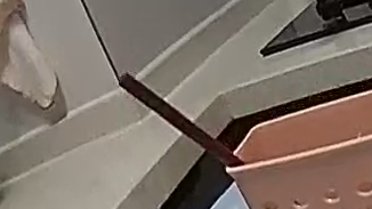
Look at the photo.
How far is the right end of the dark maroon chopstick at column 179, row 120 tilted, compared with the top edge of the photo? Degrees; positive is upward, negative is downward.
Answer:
-36
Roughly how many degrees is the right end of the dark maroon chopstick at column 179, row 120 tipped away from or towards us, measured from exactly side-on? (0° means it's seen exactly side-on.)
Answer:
away by 12°
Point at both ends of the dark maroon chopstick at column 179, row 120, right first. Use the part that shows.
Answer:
column 240, row 165 and column 118, row 75
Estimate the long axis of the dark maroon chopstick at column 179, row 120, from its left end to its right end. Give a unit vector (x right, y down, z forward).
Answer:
(0.78, 0.59, 0.20)
